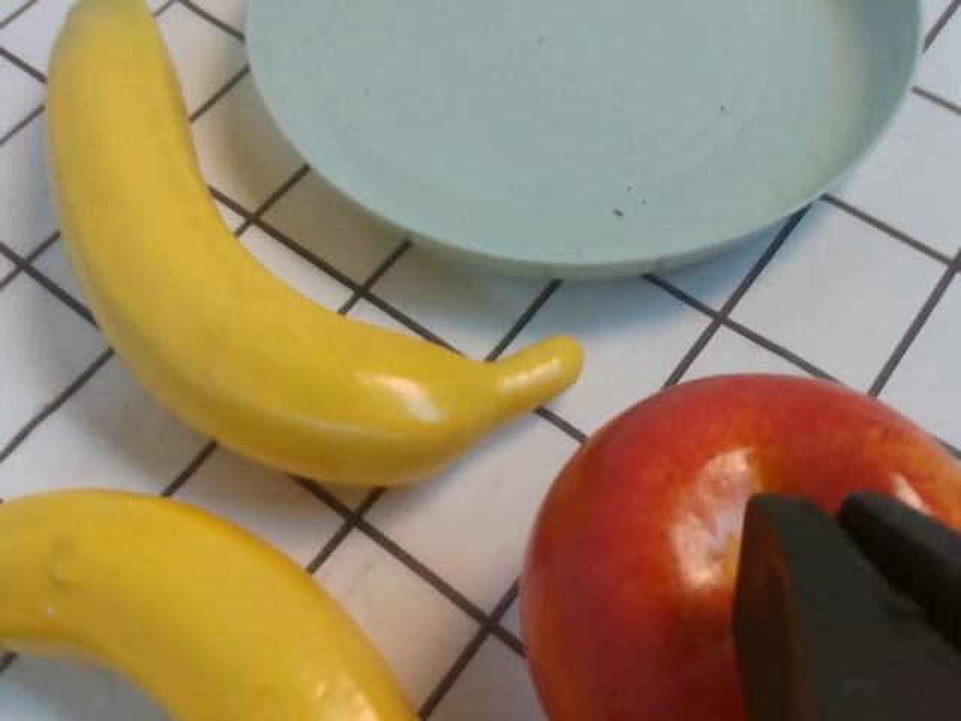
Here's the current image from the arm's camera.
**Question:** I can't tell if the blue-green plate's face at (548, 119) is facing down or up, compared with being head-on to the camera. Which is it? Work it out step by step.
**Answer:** Normal (right, down, forward): x=-0.03, y=-0.47, z=-0.88
Result: Up.

